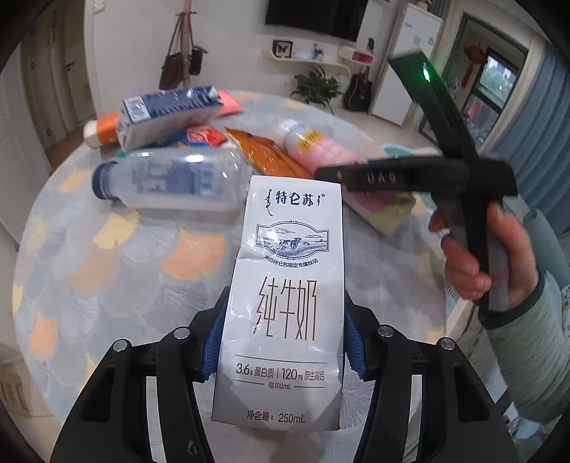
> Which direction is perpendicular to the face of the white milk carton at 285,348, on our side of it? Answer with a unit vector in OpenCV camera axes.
(0.05, -0.55, -0.84)
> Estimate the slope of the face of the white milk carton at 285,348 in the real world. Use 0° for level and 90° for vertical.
5 degrees
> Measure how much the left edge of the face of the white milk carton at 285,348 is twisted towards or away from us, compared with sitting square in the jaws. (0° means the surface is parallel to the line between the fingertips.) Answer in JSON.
{"direction": "towards", "degrees": 2}
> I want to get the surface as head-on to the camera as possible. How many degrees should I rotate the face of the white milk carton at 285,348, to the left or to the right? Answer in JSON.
{"turn": "left", "degrees": 3}
